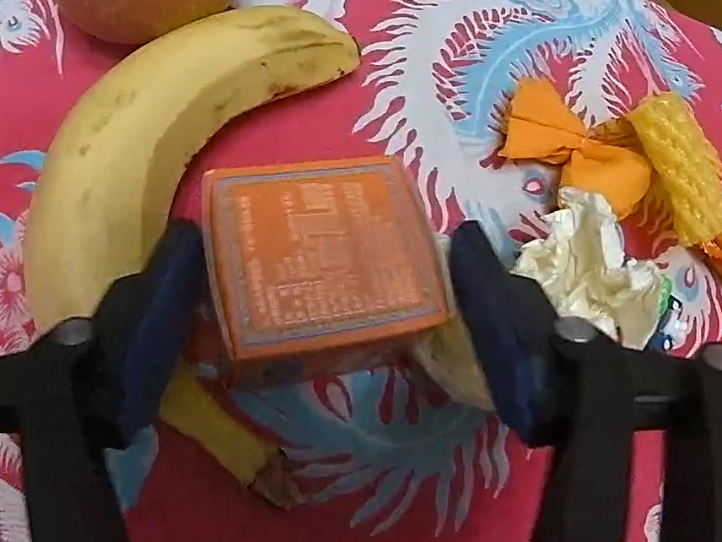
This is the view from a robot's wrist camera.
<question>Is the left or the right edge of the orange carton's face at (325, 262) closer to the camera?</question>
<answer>left</answer>
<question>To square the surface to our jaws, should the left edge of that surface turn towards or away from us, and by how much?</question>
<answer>turn it away from us by 8 degrees</answer>
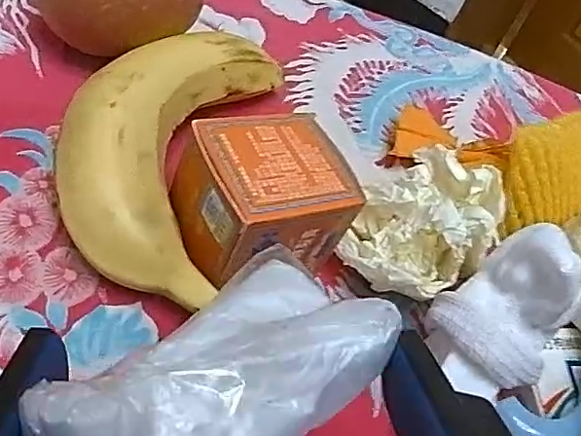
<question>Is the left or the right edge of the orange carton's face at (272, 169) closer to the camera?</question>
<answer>left</answer>
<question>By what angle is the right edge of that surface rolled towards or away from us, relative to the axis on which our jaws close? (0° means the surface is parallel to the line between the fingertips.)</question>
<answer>away by 15 degrees</answer>
